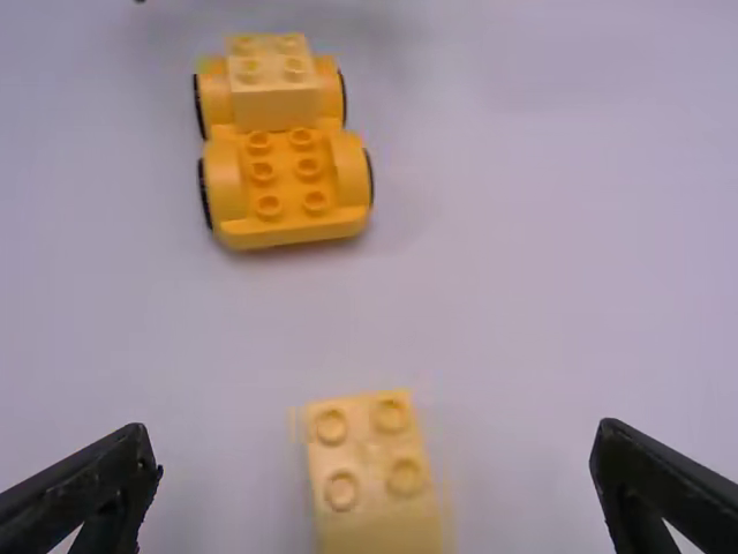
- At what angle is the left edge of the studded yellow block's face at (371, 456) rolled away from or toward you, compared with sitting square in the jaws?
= Toward by 7°.
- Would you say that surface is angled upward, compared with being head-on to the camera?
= Yes.
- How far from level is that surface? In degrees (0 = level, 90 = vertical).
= 1°.
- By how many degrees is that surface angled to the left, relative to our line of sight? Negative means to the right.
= -7
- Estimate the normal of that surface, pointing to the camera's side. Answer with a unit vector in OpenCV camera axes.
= (0.11, -0.51, -0.85)
